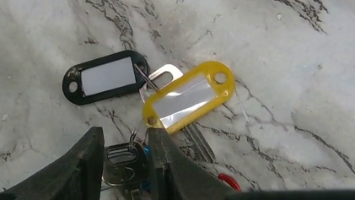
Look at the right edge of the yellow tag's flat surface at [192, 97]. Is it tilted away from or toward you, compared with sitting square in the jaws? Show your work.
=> Normal (right, down, forward): x=-0.10, y=-0.10, z=-0.99
Line between the fingertips: x=0.99, y=-0.01, z=0.13
Result: Toward
